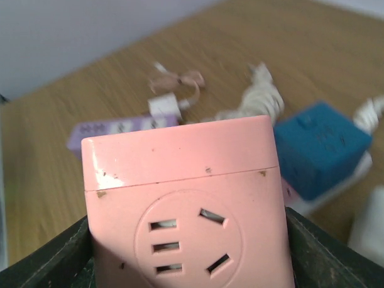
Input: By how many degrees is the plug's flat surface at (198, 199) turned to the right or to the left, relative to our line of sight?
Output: Right by 3°
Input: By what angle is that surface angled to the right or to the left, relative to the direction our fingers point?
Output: Right by 2°
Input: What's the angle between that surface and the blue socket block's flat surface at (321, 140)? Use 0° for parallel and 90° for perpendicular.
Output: 38°
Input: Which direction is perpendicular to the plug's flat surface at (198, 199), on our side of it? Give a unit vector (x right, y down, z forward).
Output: x=0.02, y=-0.03, z=-1.00
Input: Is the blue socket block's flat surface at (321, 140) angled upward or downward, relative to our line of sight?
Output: Up
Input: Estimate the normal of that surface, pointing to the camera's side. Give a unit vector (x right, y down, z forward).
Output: x=-0.21, y=-0.60, z=-0.77
